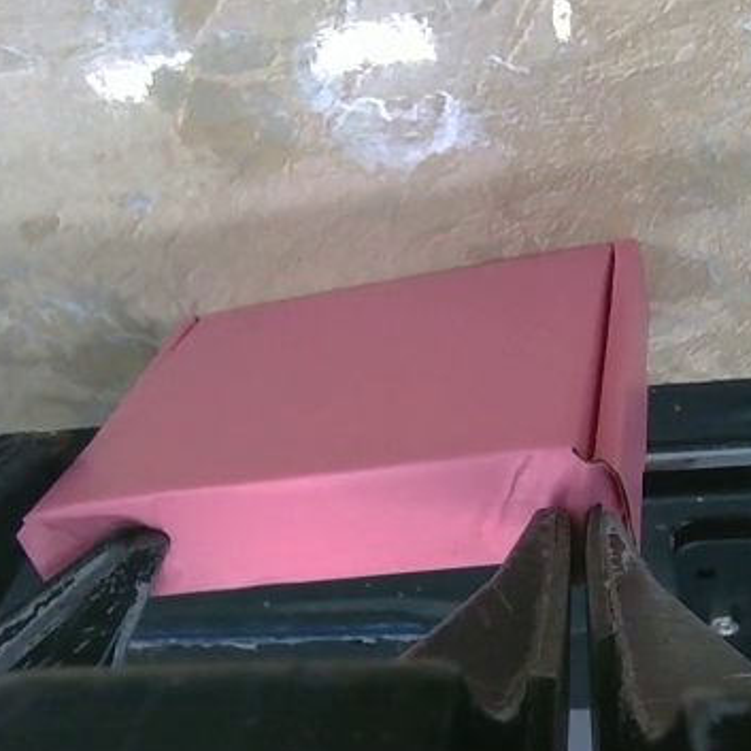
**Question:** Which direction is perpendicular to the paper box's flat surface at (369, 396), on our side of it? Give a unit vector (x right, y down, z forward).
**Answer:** x=-0.35, y=-0.80, z=-0.48

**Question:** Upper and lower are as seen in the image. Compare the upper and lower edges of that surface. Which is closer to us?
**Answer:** the lower edge

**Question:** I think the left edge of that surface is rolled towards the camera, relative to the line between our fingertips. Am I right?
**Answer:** no

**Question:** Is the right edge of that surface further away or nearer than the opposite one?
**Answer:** nearer

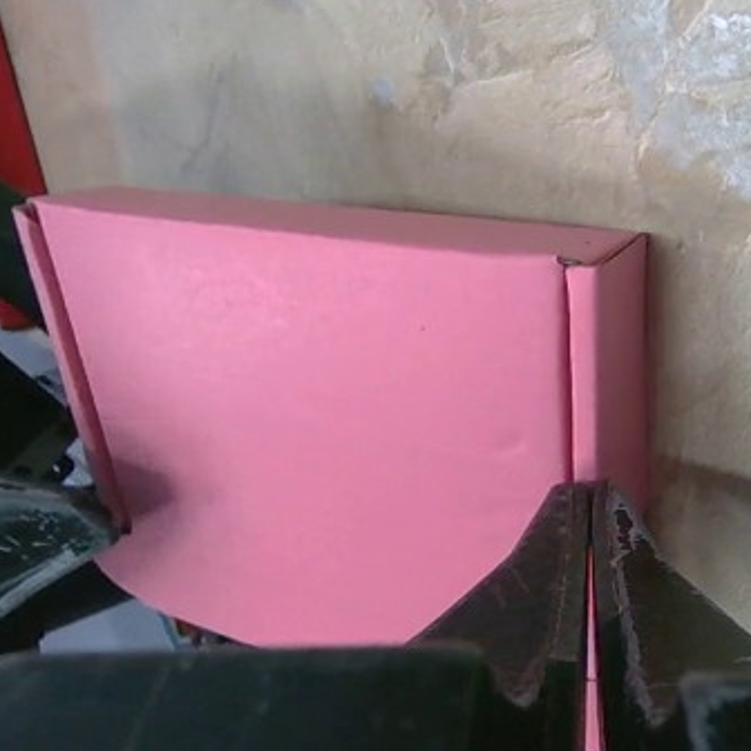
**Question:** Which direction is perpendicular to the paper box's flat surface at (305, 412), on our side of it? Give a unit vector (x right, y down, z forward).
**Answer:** x=-0.60, y=0.38, z=-0.70

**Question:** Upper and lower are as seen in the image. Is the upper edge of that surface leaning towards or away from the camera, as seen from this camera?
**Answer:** towards

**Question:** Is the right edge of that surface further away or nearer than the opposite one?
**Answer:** nearer

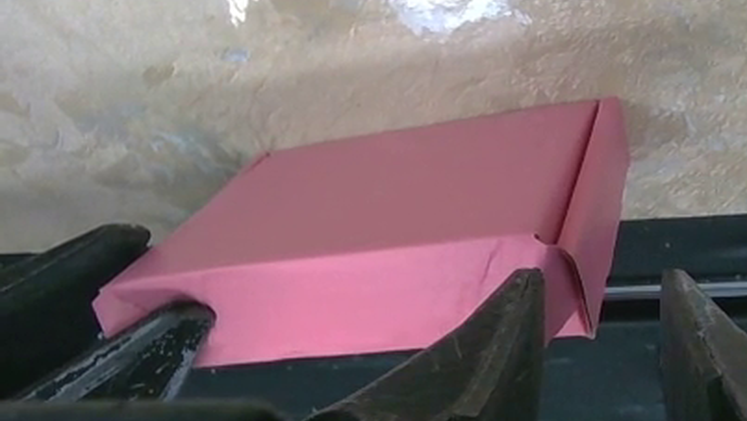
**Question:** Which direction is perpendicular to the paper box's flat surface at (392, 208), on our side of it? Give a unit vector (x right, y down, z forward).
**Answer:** x=-0.34, y=-0.86, z=-0.39

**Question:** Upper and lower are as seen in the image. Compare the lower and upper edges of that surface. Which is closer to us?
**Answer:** the lower edge

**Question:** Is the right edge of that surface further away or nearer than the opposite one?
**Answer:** nearer

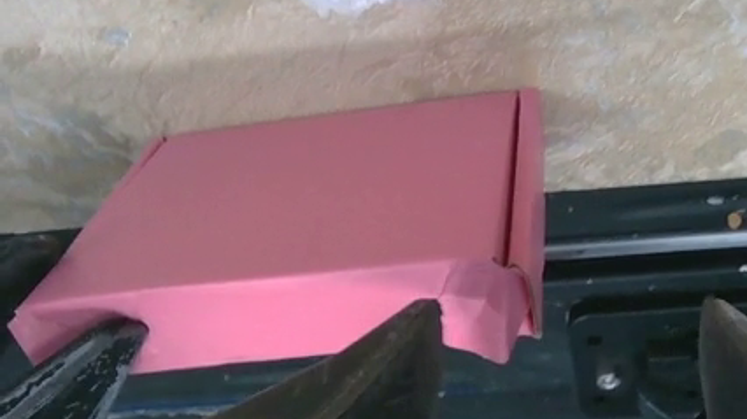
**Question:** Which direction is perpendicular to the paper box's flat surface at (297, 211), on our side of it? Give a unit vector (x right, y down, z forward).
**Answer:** x=-0.28, y=-0.79, z=-0.55

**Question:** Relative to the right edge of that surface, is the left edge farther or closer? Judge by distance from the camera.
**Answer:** farther

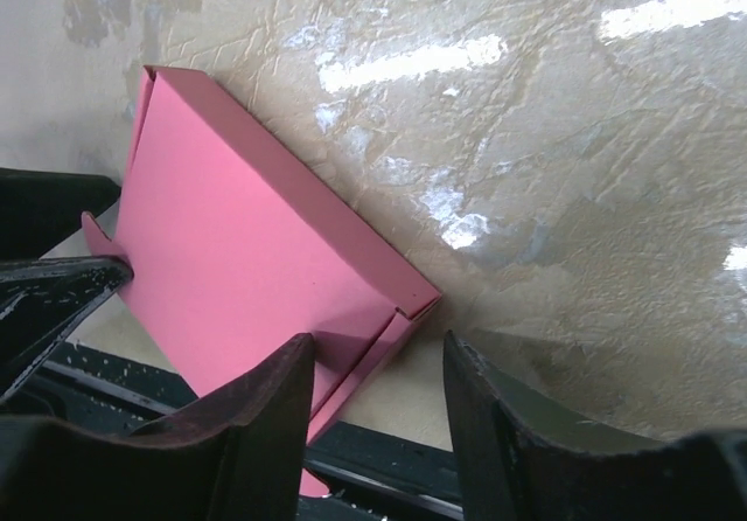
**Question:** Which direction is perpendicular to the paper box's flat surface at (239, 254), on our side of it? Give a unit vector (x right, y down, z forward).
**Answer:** x=-0.50, y=0.18, z=-0.85

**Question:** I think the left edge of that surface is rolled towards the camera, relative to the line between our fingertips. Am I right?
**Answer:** no

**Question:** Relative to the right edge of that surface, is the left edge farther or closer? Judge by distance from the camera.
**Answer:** farther

